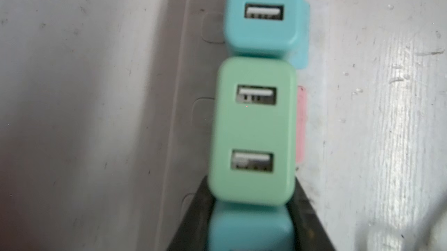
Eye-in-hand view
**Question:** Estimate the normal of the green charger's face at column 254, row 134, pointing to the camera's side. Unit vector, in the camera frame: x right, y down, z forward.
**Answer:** (-0.17, 0.11, -0.98)

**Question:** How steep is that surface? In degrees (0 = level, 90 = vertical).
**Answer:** 2 degrees

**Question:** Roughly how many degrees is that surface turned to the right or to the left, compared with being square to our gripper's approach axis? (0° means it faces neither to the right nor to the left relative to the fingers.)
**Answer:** to the left by 5 degrees

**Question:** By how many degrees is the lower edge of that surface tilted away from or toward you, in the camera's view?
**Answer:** away from me by 8 degrees

